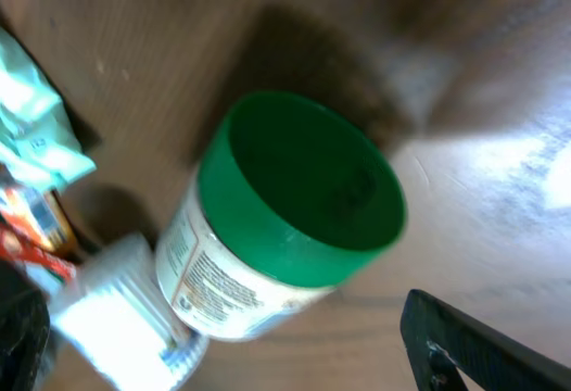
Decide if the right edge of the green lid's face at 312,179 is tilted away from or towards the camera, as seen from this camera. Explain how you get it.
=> Normal (right, down, forward): (0.49, -0.50, -0.71)
Result: away from the camera
